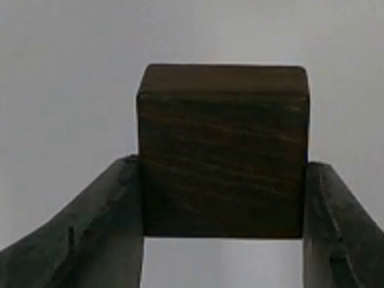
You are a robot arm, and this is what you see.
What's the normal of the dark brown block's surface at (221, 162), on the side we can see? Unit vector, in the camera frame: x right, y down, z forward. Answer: x=-0.15, y=0.39, z=-0.91
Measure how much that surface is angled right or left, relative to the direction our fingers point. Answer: 4 degrees left
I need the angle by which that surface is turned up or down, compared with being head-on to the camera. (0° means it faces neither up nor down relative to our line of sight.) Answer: 25 degrees down
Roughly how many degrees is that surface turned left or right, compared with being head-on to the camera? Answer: 7 degrees left
